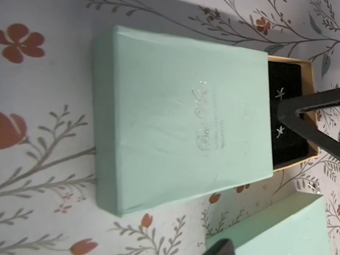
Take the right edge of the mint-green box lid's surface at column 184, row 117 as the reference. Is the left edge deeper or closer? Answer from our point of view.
closer
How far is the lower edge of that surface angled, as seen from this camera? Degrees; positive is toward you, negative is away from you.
4
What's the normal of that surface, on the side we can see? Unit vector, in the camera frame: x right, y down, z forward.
[0.36, -0.03, -0.93]
